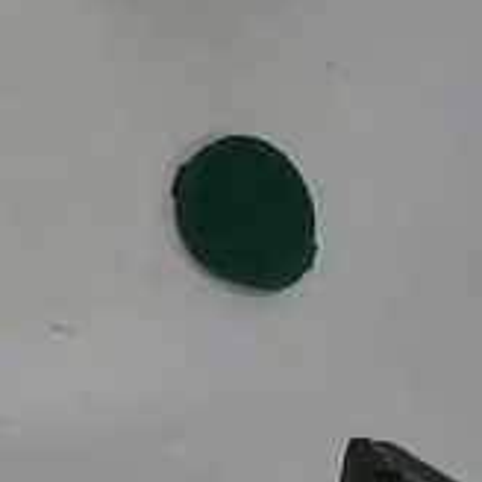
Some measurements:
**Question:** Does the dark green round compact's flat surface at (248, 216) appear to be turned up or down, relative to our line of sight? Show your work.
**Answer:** Normal (right, down, forward): x=0.50, y=-0.19, z=-0.85
Result: up

